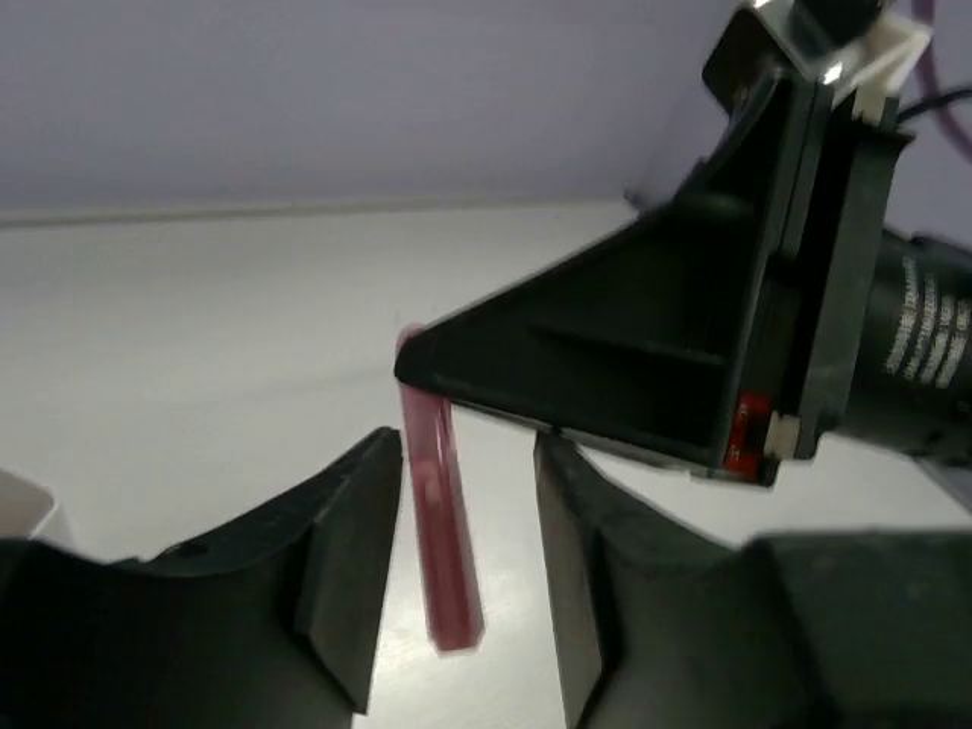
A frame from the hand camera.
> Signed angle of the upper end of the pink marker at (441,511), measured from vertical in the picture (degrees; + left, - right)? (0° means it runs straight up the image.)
8
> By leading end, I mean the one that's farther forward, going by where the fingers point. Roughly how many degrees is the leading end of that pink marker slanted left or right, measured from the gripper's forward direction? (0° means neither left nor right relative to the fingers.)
Left by 10°.
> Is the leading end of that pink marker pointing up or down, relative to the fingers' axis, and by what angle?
Up by 28°.
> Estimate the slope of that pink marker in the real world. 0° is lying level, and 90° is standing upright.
31°.
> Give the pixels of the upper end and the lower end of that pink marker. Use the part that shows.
(423,383) and (461,649)
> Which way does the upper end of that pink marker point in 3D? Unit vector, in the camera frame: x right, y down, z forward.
x=-0.16, y=-0.97, z=0.20
